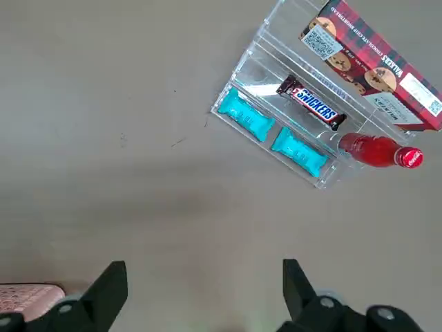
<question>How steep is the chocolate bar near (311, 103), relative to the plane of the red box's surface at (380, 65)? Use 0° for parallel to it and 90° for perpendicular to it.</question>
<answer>1°</answer>
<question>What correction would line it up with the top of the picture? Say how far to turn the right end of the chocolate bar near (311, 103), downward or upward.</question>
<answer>turn it up by 36°</answer>
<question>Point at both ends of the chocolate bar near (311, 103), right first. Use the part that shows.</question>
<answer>(341, 125) and (282, 82)</answer>
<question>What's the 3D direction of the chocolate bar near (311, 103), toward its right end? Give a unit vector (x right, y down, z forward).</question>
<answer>(0.82, 0.57, 0.07)</answer>
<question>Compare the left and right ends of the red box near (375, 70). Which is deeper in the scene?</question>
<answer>right</answer>
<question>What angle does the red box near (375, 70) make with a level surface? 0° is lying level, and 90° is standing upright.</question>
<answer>1°</answer>
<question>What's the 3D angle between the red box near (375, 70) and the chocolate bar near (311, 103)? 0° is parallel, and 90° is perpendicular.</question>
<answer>5°</answer>
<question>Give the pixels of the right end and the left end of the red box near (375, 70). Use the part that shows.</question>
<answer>(439, 129) and (316, 15)</answer>
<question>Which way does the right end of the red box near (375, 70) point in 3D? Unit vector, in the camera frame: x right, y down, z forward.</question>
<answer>(0.77, 0.63, 0.09)</answer>
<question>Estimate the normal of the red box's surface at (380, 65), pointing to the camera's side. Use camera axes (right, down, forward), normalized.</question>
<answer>(0.00, 0.16, -0.99)</answer>
